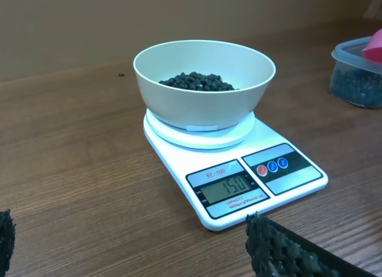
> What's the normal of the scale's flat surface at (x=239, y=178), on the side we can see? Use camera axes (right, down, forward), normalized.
x=0.14, y=-0.71, z=-0.69
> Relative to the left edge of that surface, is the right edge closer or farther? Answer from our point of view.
farther
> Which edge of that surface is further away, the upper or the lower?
upper
